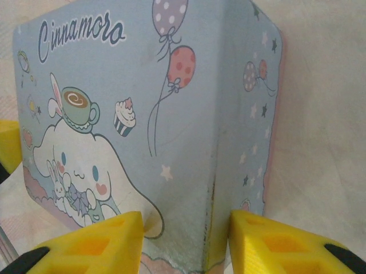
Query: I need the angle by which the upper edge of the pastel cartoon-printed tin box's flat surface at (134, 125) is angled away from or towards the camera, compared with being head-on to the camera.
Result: 7 deg towards the camera
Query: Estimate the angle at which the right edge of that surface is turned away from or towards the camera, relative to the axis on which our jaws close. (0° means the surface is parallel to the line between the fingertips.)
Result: 38 deg towards the camera
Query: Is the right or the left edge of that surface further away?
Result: the left edge
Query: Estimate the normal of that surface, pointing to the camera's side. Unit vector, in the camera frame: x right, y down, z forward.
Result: (-0.62, 0.11, -0.78)
